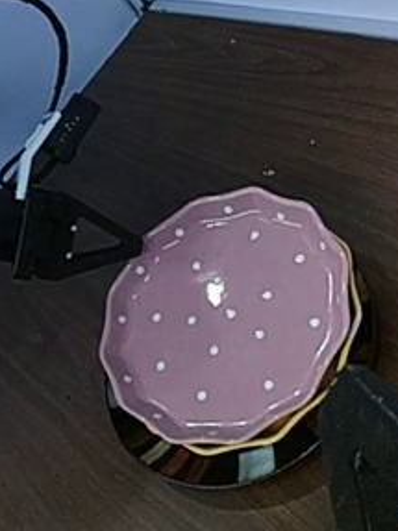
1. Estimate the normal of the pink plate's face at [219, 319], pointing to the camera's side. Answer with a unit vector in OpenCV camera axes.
x=-0.47, y=-0.41, z=-0.78
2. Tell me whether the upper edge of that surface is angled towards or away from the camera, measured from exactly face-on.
away from the camera
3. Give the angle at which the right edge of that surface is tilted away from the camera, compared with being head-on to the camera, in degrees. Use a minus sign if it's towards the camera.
-28
